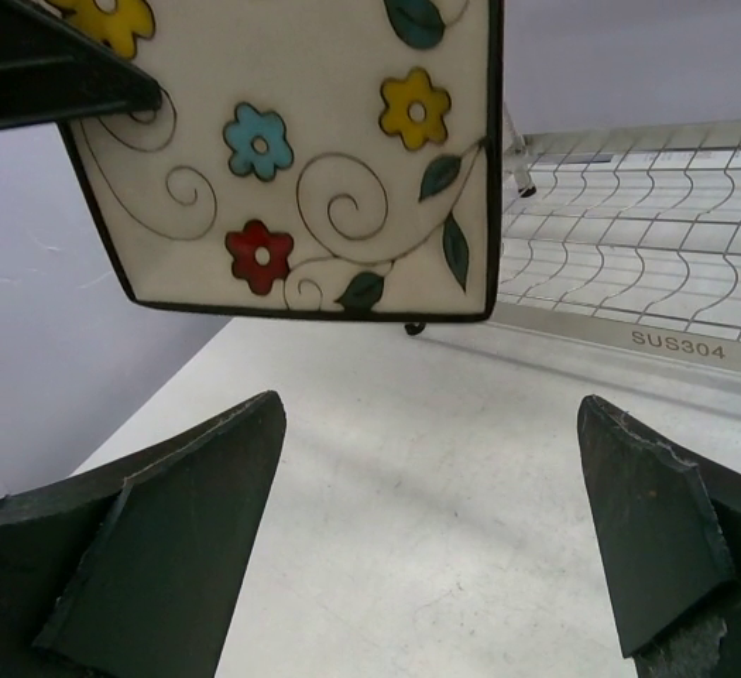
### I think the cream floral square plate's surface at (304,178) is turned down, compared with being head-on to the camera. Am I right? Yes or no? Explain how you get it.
Normal (right, down, forward): (-0.30, 0.46, -0.84)
Result: Yes

